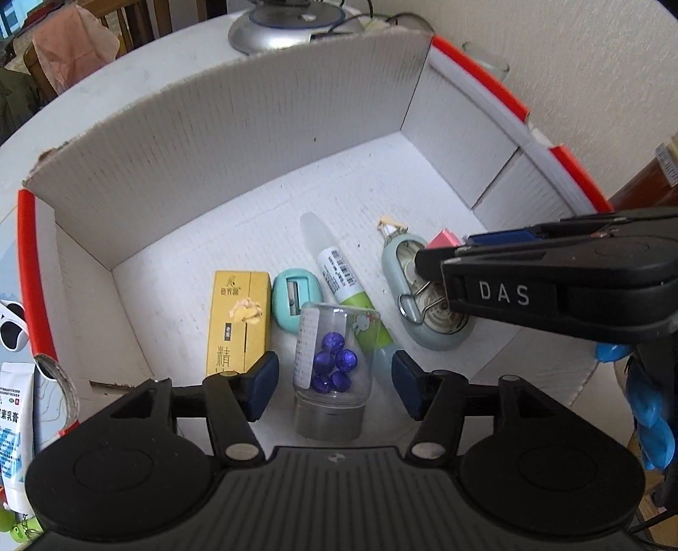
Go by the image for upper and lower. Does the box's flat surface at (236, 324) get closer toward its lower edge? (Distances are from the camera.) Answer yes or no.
Yes
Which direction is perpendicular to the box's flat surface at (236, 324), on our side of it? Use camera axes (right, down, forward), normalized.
[0.14, -0.36, -0.92]
